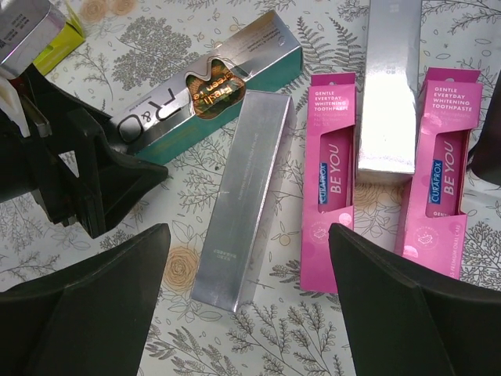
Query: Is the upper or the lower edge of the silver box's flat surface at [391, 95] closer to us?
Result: Lower.
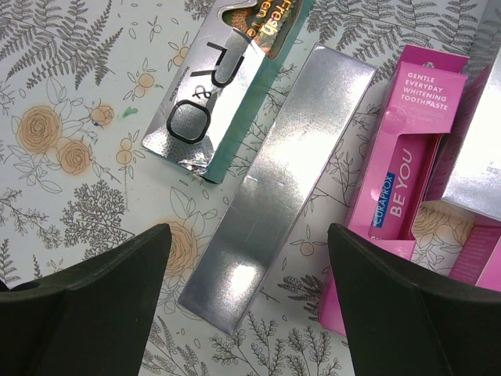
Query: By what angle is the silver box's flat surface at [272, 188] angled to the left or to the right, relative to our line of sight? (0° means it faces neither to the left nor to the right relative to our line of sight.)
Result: Left by 5 degrees.
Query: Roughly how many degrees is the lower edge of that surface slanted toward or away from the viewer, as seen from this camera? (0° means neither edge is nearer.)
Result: Toward by 4 degrees.
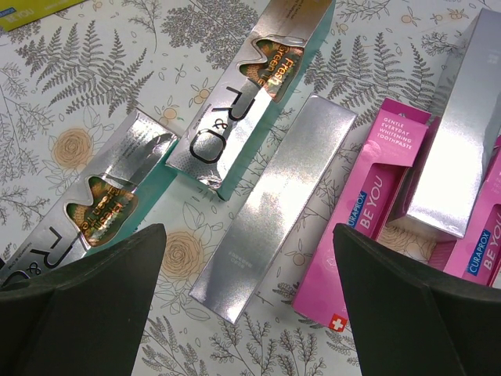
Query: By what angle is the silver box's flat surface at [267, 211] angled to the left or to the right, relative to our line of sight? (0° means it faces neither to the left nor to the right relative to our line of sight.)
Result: Left by 3 degrees.
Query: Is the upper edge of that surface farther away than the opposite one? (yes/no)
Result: Yes.
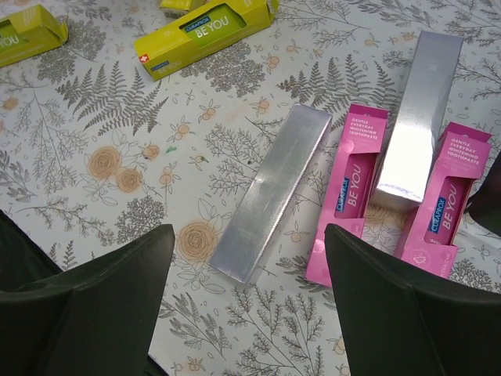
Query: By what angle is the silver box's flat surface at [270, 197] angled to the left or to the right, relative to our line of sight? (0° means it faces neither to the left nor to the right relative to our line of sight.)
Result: Left by 5 degrees.
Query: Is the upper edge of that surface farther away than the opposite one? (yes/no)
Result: Yes.
